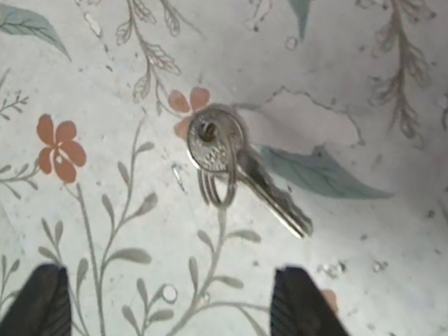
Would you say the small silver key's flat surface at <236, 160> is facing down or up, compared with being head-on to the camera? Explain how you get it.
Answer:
Normal (right, down, forward): x=-0.18, y=0.30, z=-0.94
Result: down
